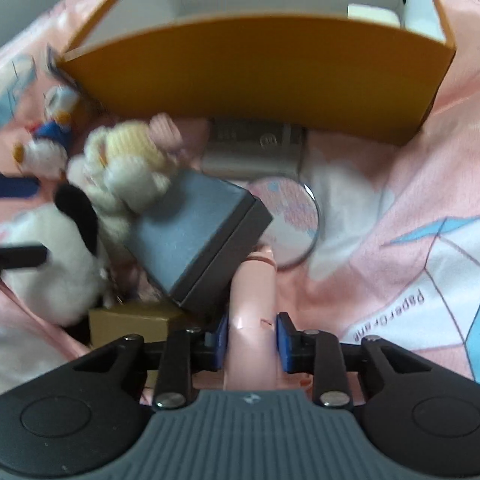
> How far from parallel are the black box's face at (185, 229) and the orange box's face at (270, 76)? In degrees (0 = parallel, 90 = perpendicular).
80°
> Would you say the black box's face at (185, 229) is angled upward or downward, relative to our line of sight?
upward
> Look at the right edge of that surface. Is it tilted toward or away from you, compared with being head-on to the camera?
toward me
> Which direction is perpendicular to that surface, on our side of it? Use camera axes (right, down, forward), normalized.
[-0.43, -0.41, -0.80]
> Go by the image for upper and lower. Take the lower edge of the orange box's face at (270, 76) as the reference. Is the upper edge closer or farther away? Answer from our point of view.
closer
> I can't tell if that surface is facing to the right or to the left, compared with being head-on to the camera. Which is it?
to the left
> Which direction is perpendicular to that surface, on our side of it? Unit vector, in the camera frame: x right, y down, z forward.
[-0.24, 0.96, -0.15]
